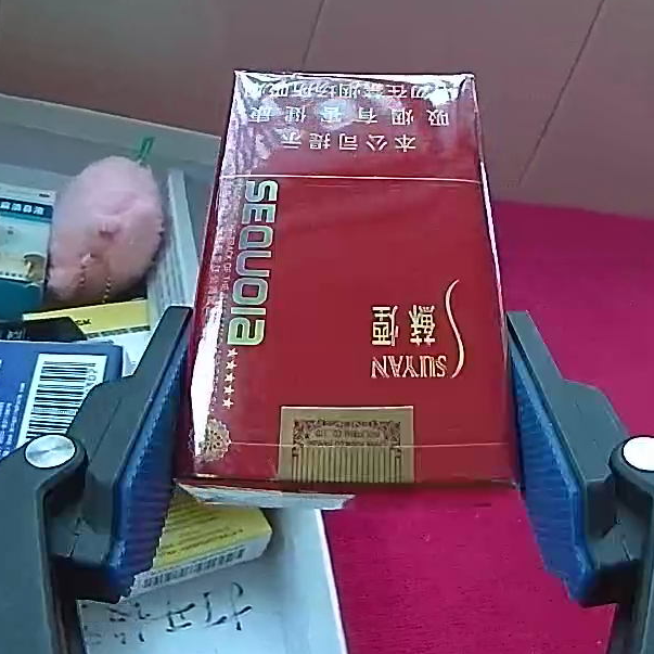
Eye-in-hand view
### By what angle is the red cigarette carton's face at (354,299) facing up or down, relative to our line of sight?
25° up

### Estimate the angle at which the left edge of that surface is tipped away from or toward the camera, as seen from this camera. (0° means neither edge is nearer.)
1° away

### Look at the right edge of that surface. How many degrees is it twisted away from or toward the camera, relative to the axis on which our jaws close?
2° toward

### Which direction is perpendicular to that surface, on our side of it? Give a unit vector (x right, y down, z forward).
x=-0.05, y=-0.38, z=-0.92

